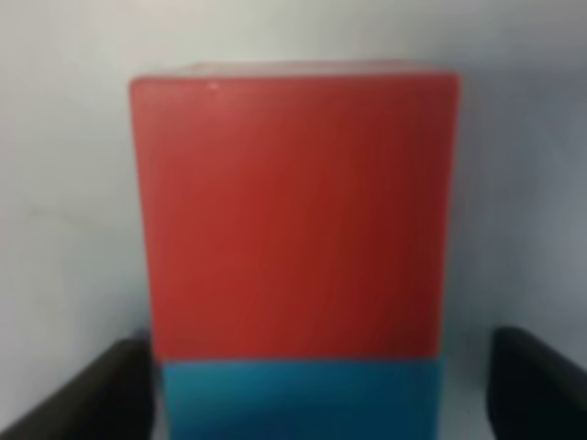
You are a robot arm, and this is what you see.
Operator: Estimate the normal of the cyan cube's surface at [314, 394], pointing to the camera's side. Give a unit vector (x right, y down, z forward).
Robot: (0.00, 0.34, -0.94)
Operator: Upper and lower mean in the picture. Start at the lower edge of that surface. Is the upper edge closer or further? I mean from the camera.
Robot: Closer.
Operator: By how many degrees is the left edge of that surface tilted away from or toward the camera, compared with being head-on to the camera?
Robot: Toward the camera by 2°.
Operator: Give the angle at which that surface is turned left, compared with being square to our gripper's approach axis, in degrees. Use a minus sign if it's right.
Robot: 2
